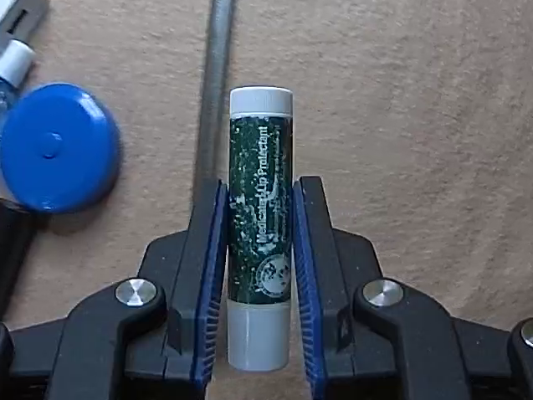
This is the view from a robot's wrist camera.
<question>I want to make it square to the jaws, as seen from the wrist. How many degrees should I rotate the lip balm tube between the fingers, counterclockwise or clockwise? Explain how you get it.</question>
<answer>Ends: upper (262, 86); lower (258, 372)
Axis, lower to upper (right, down, forward): x=0.02, y=-1.00, z=-0.10
Fingers: x=-0.02, y=-0.50, z=0.86
Result: turn it 1 deg counterclockwise</answer>
